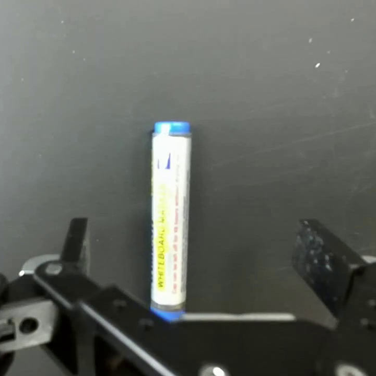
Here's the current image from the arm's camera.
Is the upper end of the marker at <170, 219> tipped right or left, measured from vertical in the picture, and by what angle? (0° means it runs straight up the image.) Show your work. Ends: upper <170, 121>; lower <169, 320>
Result: 0 degrees
